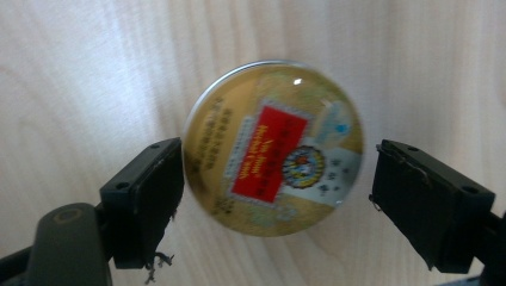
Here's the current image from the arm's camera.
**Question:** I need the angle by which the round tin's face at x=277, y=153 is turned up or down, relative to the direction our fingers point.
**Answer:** 2° down

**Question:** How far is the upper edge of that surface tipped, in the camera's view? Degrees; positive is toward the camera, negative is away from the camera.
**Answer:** 22

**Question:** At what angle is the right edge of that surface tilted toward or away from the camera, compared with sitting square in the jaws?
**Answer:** 6° away from the camera

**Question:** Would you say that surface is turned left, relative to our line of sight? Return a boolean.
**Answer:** False

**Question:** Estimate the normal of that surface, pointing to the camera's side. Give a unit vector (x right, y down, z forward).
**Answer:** [0.11, 0.33, -0.94]

